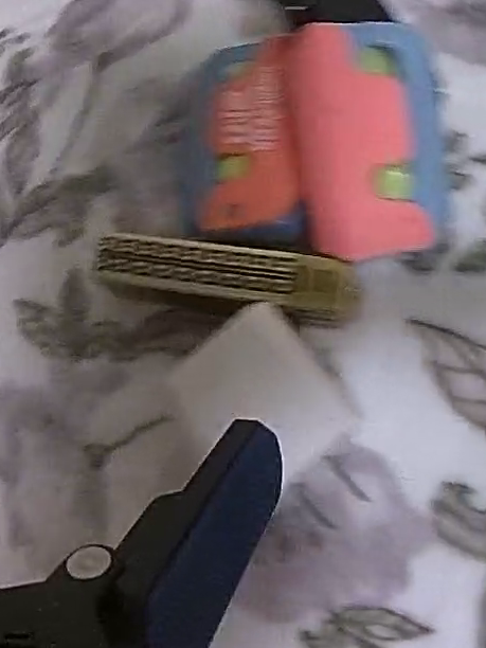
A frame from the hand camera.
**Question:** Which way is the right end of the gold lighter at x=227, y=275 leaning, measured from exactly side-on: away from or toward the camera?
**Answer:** toward

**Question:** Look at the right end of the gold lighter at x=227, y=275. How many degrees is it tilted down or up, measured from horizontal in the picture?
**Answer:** 8° down

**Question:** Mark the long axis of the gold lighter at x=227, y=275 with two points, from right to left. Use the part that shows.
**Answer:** x=359, y=293 and x=96, y=254

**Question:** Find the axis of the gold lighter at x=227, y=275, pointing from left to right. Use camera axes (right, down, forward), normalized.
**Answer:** (0.95, 0.14, -0.29)

